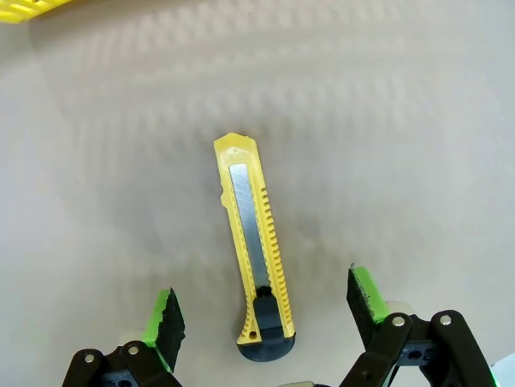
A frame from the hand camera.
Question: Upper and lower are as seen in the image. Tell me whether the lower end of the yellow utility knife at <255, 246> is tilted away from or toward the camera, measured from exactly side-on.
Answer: Away.

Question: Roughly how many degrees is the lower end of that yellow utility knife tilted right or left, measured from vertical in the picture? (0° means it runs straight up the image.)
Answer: Right by 11 degrees.

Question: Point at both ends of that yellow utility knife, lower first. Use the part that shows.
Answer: <278, 359> and <232, 133>

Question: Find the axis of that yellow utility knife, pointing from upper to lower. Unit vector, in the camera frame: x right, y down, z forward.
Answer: x=0.19, y=0.97, z=0.13

